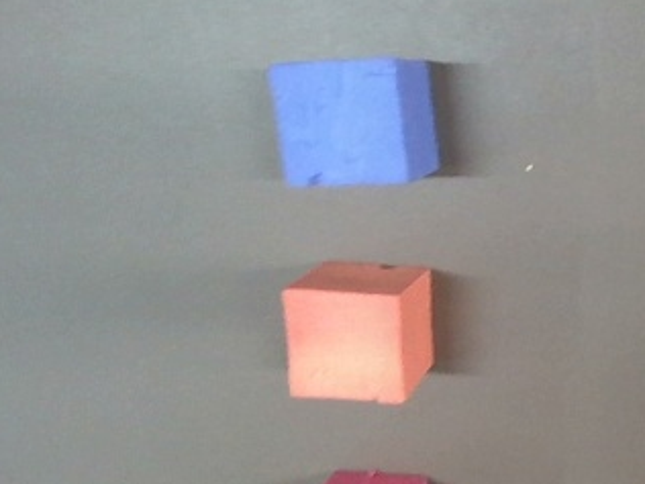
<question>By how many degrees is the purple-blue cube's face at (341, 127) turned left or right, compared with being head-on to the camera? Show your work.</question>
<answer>Normal (right, down, forward): [-0.37, 0.22, -0.90]
Result: Left by 21°.</answer>
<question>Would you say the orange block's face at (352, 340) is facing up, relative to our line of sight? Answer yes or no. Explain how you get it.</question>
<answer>Normal (right, down, forward): [-0.37, 0.21, -0.90]
Result: No.</answer>
